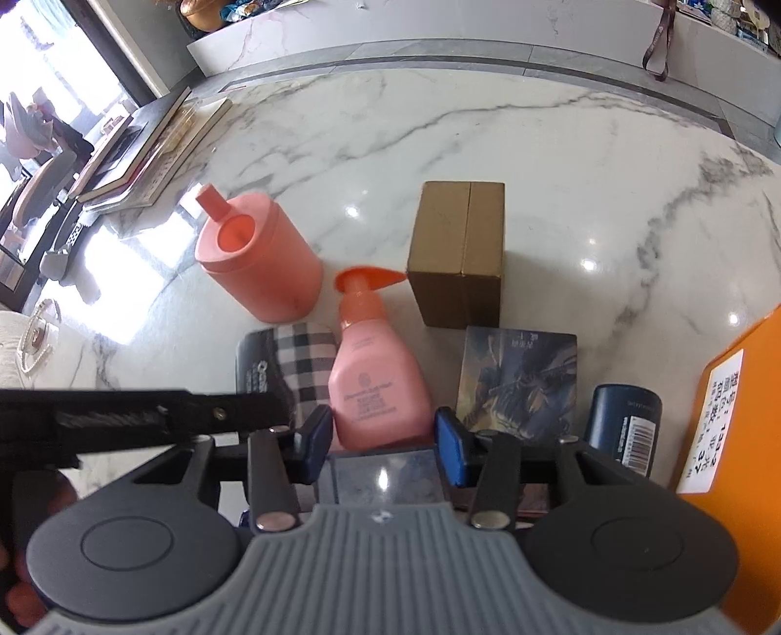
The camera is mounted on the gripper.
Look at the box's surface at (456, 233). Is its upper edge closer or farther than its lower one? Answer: Farther
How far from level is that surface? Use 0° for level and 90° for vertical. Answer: 1 deg
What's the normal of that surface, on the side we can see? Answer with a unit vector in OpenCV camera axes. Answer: [-0.25, -0.43, -0.87]
